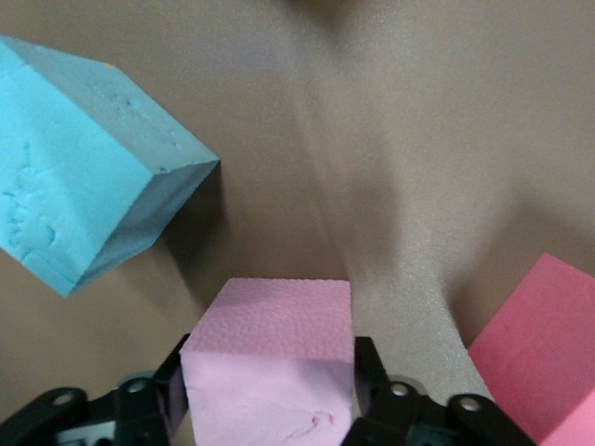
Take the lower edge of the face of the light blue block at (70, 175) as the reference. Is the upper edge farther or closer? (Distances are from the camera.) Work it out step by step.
Normal (right, down, forward): (-0.13, 0.26, -0.96)
Result: Closer
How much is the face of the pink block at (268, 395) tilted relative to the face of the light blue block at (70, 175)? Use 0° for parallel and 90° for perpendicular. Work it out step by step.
Normal (right, down, forward): (-0.11, 0.25, -0.96)
Other normal: (-0.13, 0.26, -0.96)
Result: 1 degree
